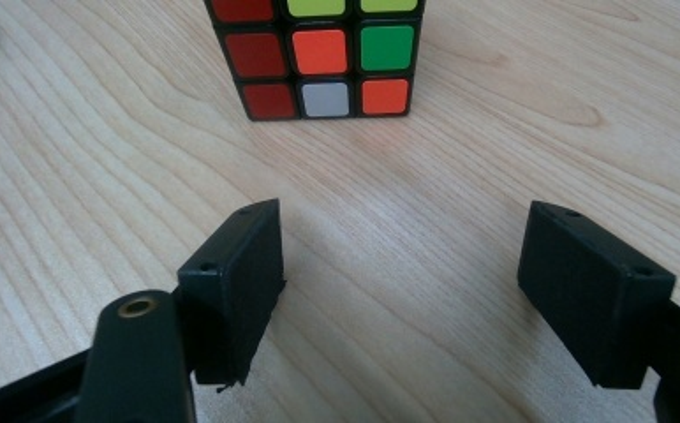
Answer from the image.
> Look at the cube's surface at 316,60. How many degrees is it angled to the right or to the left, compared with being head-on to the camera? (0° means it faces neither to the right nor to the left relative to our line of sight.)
3 degrees left
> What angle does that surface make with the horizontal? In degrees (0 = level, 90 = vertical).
89 degrees
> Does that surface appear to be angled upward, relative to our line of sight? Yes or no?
no
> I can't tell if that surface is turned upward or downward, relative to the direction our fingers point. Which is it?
down
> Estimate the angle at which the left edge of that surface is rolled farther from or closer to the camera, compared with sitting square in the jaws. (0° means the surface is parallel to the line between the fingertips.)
2 degrees closer
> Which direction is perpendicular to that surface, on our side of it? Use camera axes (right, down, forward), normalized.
(0.00, 0.87, -0.50)
